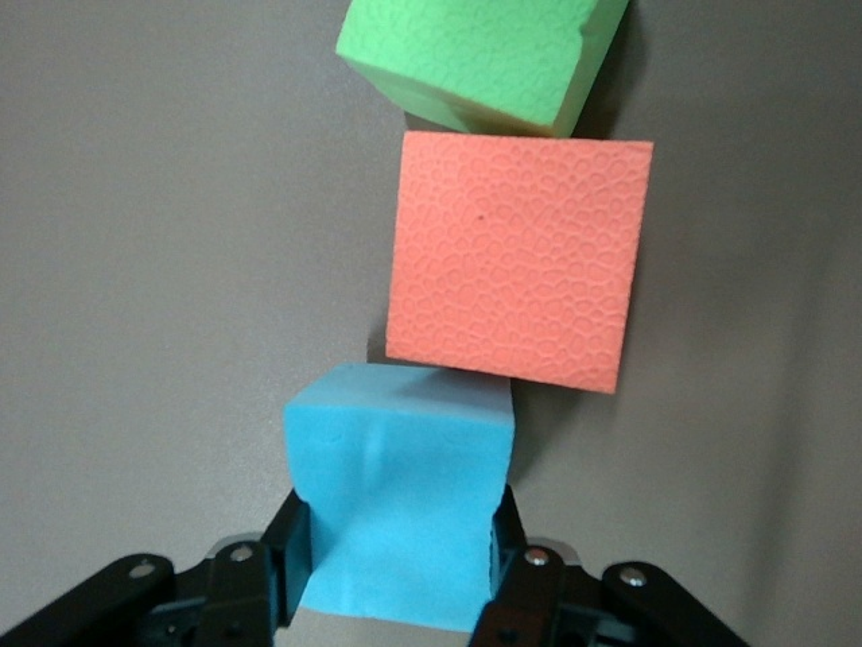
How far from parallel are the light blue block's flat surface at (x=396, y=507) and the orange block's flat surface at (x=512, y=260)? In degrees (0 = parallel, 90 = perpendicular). 8°
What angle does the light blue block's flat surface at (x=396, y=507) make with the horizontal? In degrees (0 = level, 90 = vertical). 1°
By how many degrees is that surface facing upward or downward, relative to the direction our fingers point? 6° down
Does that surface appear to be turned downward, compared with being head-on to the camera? Yes
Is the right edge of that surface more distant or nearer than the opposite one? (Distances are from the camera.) Nearer
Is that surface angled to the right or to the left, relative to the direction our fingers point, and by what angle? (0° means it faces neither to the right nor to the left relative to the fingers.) 7° left
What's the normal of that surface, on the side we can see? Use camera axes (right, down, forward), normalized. (-0.13, 0.18, -0.98)
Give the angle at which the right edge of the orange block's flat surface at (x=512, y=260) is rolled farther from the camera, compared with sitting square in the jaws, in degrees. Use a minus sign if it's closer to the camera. -14
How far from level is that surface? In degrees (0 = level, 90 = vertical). 8°
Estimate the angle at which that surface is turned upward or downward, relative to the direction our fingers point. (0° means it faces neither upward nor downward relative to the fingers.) 2° down
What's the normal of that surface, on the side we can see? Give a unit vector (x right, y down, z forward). (-0.24, 0.12, -0.96)
